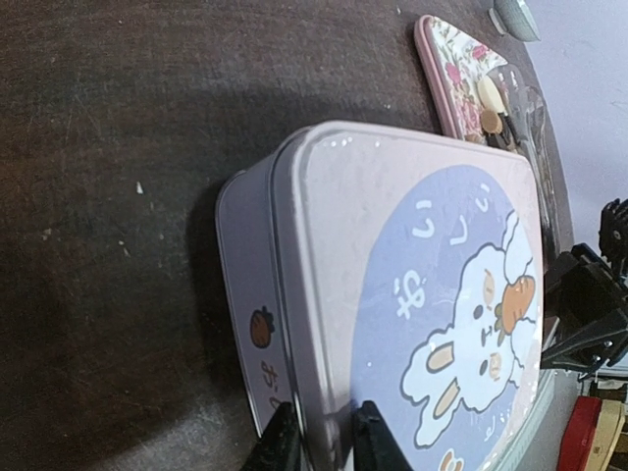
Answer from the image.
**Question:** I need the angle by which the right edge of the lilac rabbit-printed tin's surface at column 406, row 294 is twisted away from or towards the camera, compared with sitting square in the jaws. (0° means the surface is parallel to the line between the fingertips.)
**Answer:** away by 36 deg

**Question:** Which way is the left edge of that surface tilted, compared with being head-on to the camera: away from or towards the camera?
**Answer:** towards

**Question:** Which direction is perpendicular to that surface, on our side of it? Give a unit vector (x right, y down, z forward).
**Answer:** (0.56, -0.05, -0.83)

